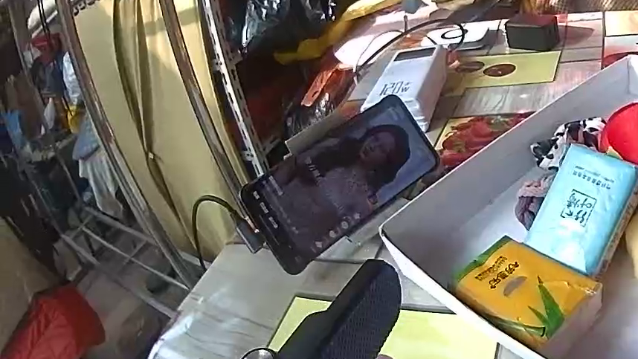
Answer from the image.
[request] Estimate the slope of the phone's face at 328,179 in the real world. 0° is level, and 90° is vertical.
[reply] 53°
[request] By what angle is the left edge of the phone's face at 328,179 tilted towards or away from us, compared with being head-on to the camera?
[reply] 6° towards us
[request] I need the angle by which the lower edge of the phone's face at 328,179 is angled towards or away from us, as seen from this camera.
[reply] 12° towards us
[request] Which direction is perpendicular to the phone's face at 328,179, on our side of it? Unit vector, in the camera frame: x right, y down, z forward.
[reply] (0.09, -0.20, -0.98)
